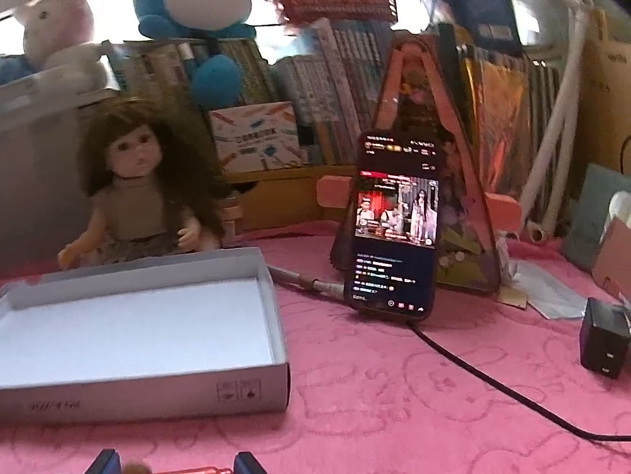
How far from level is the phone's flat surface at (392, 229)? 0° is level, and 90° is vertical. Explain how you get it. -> Normal (right, down, forward): (-0.19, -0.22, -0.96)
Up: (-0.03, -0.96, -0.30)
Result: 60 degrees
